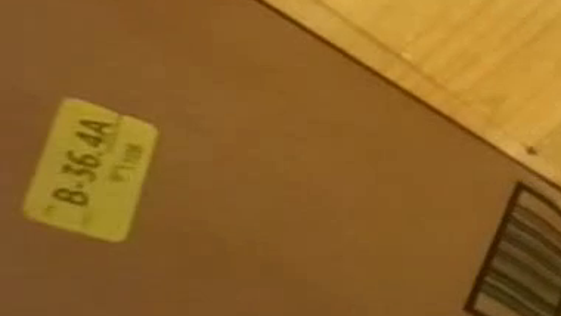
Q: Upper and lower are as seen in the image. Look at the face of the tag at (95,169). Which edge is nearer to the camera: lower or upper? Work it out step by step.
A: Normal (right, down, forward): x=0.39, y=-0.55, z=-0.74
Result: lower
